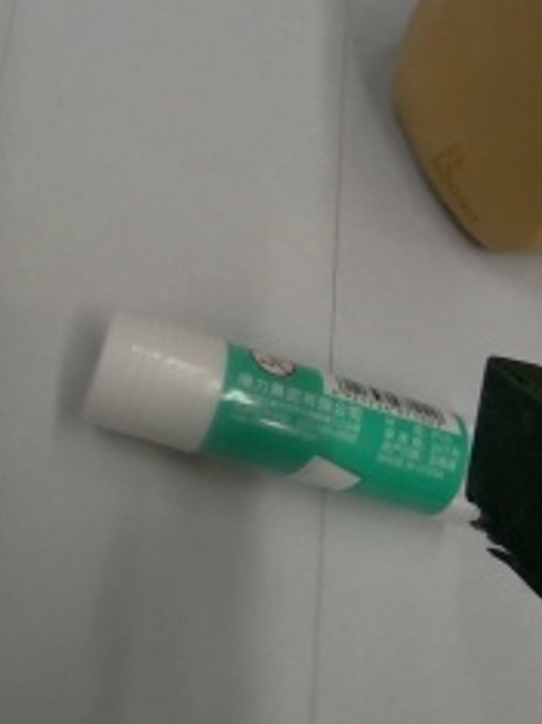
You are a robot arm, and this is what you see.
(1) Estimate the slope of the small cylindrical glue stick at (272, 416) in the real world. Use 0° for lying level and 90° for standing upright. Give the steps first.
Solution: Ends: left (97, 361); right (464, 474)
Axis, right to left (right, down, forward): x=-0.92, y=-0.30, z=-0.25
Up: x=0.33, y=-0.20, z=-0.92
Result: 0°.
